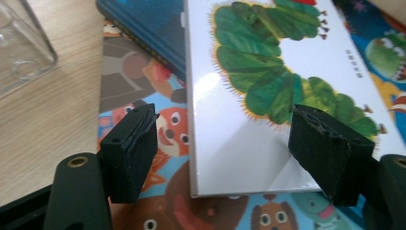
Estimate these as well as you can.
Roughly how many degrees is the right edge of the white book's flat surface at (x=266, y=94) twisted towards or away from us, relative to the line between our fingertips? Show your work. Normal (right, down, forward): (0.19, -0.41, -0.89)
Line between the fingertips: (1.00, 0.00, 0.00)
Result: 11° away
